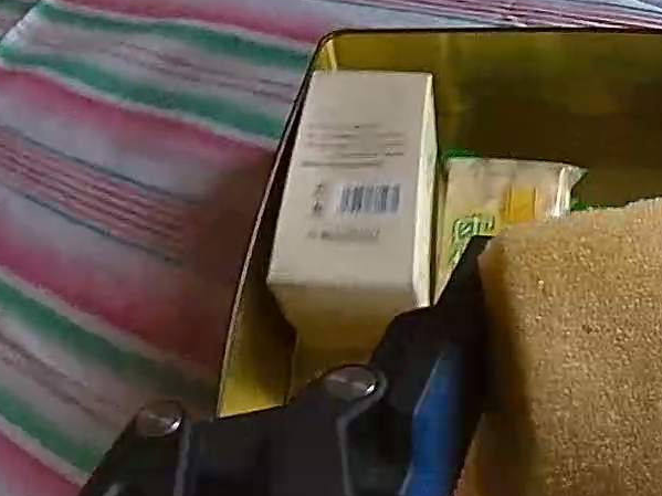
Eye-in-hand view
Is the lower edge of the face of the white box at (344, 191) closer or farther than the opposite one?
closer
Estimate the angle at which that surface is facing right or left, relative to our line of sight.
15° left
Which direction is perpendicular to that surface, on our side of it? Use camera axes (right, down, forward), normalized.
x=-0.23, y=-0.54, z=-0.81
